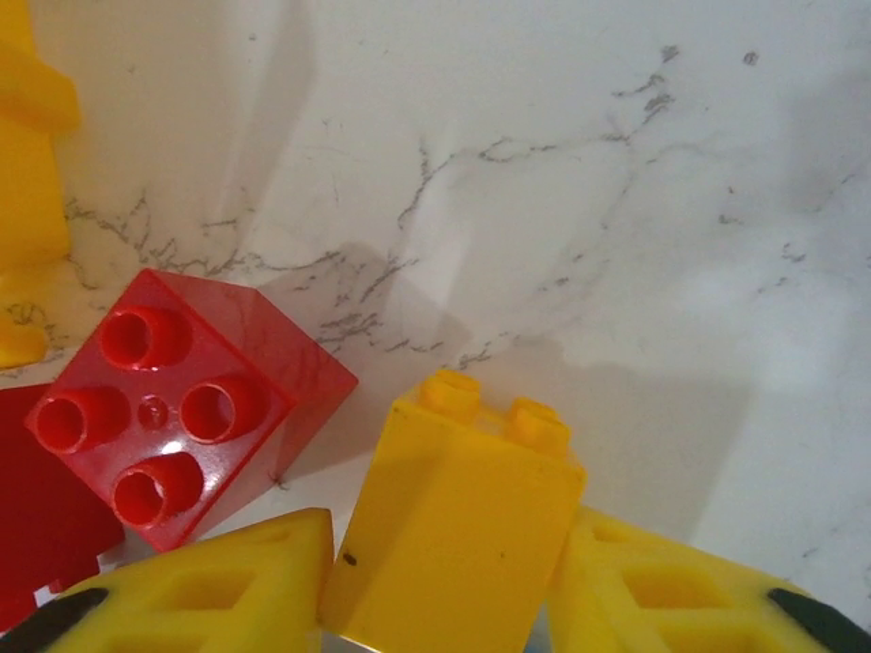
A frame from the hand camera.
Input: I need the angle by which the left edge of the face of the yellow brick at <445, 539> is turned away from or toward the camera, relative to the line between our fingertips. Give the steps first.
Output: Normal (right, down, forward): x=-0.09, y=-0.01, z=-1.00
Line between the fingertips: x=1.00, y=0.00, z=-0.01
Result: away by 4°
